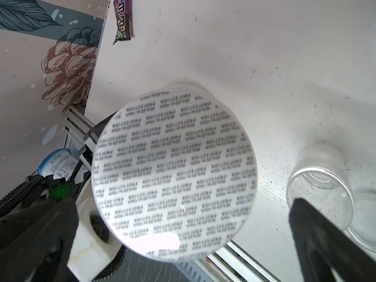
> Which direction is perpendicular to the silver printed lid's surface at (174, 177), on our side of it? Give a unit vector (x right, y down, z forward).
(-0.02, 0.27, -0.96)
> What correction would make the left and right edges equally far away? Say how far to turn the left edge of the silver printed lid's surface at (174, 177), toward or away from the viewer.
Turn it toward the viewer by 5 deg
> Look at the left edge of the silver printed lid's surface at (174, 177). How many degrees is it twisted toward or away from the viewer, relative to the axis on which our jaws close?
Away from the viewer by 2 deg
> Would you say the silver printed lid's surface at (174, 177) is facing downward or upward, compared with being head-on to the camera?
Downward
